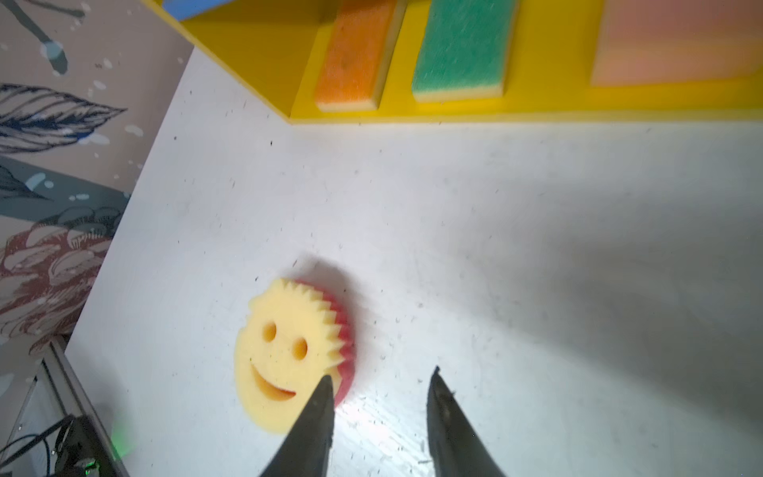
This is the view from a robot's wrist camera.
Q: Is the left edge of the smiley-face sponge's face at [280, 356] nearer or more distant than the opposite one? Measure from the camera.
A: more distant
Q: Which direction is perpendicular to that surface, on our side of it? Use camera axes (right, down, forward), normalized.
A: (-0.43, -0.23, -0.87)
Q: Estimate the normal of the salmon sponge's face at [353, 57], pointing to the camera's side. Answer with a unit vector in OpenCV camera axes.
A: (-0.45, -0.19, -0.87)
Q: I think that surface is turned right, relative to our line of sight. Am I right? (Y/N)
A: N
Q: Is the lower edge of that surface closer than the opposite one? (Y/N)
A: Y
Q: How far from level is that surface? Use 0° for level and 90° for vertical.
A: 2 degrees
